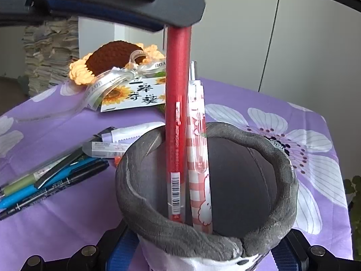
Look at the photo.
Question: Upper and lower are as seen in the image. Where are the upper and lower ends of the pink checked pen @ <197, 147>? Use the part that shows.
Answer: <194, 61> and <201, 233>

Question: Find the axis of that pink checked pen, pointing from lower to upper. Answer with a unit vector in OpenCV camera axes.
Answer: x=-0.04, y=-1.00, z=0.08

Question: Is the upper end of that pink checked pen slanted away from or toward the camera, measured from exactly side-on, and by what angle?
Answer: 1° away.

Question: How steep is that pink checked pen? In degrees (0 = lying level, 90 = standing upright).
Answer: 52°.

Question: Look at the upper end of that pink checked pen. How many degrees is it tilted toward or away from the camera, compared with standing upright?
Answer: 37° away.

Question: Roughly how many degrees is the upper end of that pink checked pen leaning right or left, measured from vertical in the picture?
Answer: 2° left.

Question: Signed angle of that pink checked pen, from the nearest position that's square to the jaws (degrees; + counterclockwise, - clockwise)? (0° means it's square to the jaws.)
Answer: 3

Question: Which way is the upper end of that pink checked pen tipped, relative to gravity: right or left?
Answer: Left.

